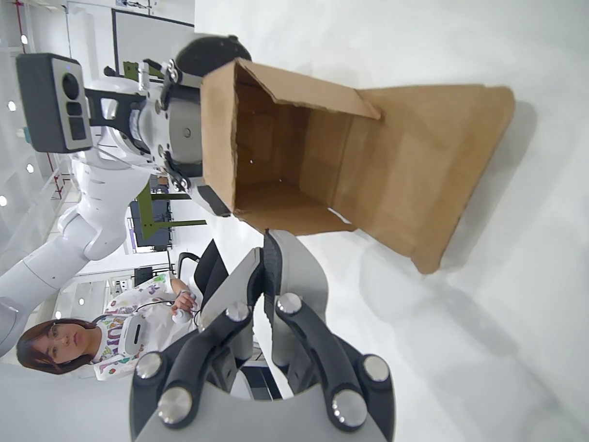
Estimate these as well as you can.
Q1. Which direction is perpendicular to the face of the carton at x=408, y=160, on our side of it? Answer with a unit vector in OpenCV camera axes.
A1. [-0.83, 0.09, -0.55]

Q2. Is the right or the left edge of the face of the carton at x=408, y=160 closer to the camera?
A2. The right edge

